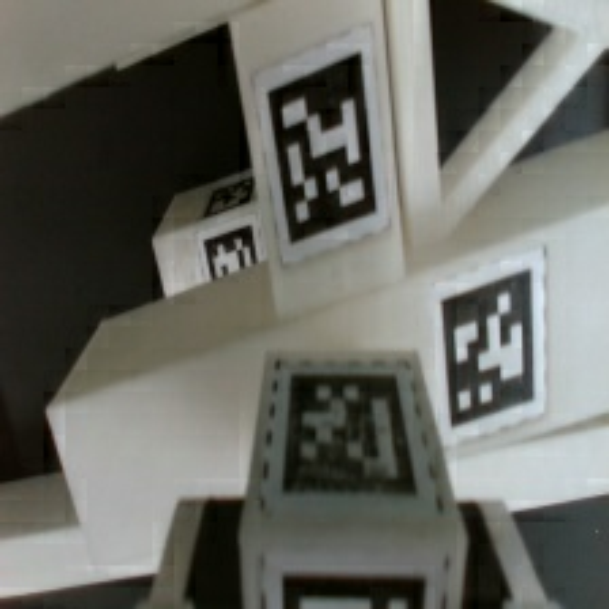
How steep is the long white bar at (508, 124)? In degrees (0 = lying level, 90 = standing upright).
4 degrees.

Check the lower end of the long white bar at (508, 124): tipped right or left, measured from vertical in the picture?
Left.

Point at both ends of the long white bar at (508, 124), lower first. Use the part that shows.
(437, 212) and (590, 22)

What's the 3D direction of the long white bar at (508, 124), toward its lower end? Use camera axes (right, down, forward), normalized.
x=-0.80, y=0.57, z=0.20

